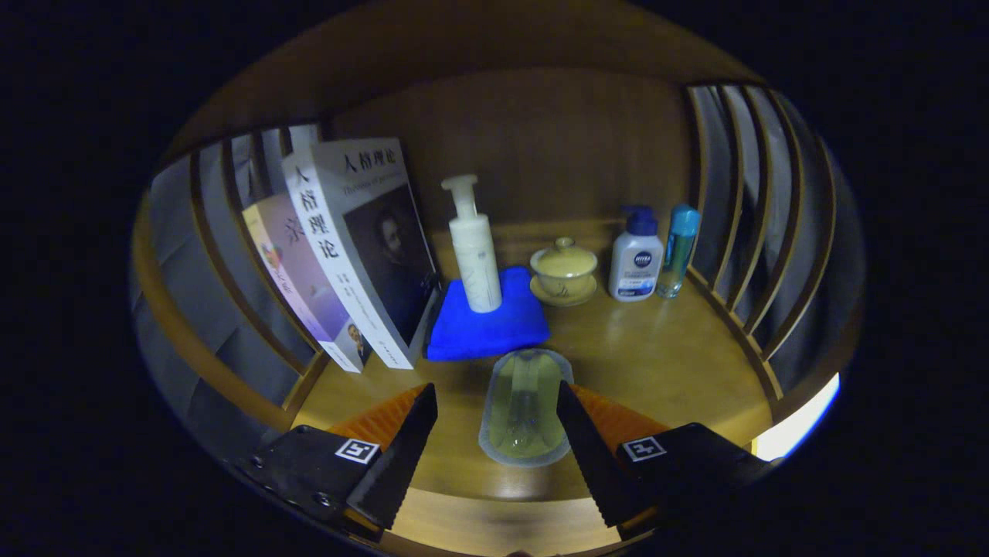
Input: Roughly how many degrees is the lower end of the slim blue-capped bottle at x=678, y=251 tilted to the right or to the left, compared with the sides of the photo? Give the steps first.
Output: Ends: lower x=665, y=298; upper x=686, y=204
Result: to the left by 13 degrees
